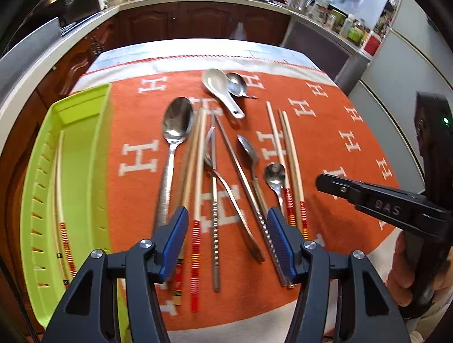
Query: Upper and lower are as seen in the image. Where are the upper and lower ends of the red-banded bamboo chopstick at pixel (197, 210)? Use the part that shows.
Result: (205, 108) and (195, 311)
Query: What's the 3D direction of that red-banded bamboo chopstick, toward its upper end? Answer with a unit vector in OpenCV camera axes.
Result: (-0.01, -0.89, 0.46)
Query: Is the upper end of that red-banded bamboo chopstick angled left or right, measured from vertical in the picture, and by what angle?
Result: right by 3 deg
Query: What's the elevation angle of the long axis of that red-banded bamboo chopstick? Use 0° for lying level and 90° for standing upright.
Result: 1 deg
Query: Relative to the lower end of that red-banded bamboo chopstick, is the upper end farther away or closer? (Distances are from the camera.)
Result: farther away
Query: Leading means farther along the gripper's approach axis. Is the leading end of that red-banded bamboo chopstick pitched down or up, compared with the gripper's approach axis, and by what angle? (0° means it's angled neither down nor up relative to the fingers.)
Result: up by 46 deg
